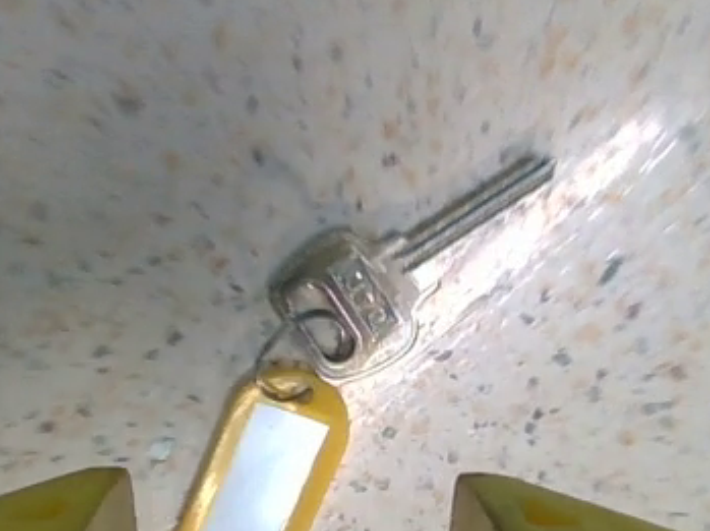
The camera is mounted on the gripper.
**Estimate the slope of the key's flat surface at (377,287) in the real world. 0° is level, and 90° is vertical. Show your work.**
Normal (right, down, forward): [0.19, 0.24, -0.95]
Up: [0.18, 0.24, -0.95]
Result: 1 degree.

